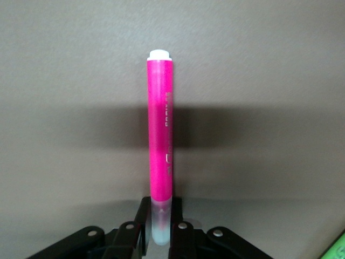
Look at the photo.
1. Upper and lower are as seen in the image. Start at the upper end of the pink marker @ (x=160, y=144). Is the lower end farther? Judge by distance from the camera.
Yes
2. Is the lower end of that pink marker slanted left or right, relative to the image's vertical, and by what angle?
0°
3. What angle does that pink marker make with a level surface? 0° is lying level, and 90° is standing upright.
2°
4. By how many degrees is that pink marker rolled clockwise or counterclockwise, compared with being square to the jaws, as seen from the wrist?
2° clockwise
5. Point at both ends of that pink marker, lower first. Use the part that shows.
(x=161, y=244) and (x=159, y=49)
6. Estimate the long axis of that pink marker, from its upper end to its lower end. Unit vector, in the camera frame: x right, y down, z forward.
x=-0.01, y=0.96, z=0.27
